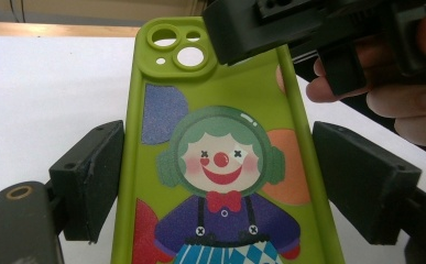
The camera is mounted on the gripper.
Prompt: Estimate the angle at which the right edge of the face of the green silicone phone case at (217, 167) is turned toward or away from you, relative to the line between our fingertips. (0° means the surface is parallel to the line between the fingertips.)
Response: 0°.

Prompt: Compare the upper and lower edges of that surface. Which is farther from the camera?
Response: The upper edge.

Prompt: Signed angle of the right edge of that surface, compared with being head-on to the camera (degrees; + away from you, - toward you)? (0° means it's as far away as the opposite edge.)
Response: 6

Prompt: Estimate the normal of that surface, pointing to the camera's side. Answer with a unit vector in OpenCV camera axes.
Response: (0.08, -0.37, -0.93)

